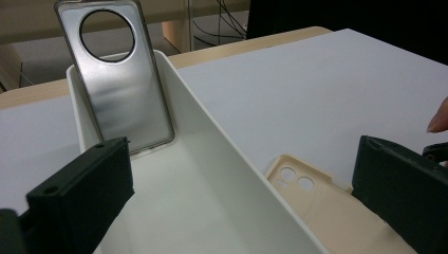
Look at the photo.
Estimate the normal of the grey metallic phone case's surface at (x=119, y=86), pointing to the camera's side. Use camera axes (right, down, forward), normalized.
(0.47, 0.15, -0.87)

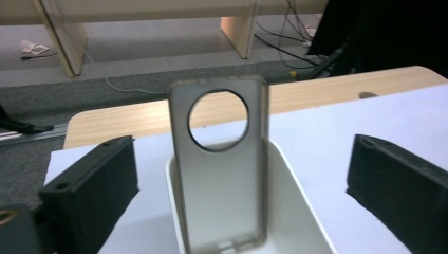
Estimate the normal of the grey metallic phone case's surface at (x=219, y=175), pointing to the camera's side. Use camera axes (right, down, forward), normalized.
(0.29, 0.26, -0.92)

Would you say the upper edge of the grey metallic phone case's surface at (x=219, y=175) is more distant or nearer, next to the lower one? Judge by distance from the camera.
nearer

